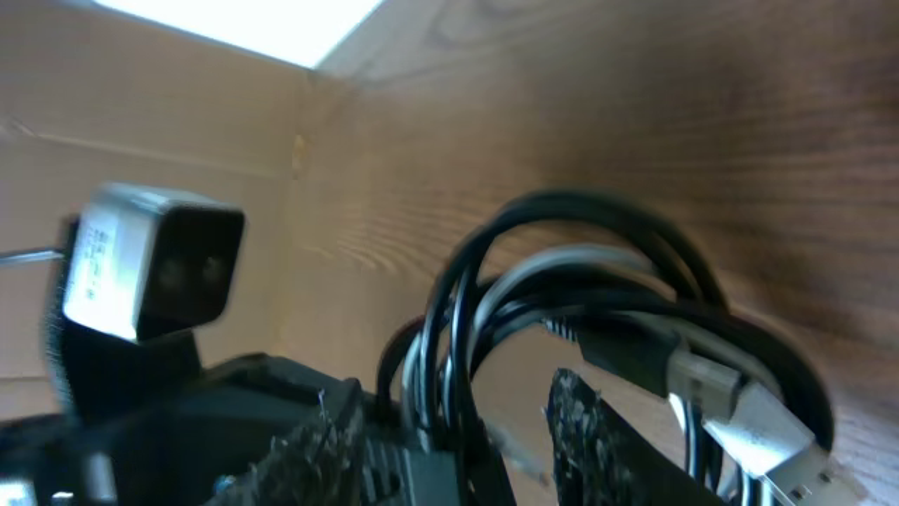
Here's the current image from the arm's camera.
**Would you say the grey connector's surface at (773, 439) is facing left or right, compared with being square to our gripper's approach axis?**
Left.

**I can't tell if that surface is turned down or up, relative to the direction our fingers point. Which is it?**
Up.

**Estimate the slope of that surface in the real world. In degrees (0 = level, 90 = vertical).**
37°.

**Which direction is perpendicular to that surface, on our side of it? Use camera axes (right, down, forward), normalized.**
x=-0.35, y=-0.27, z=-0.90

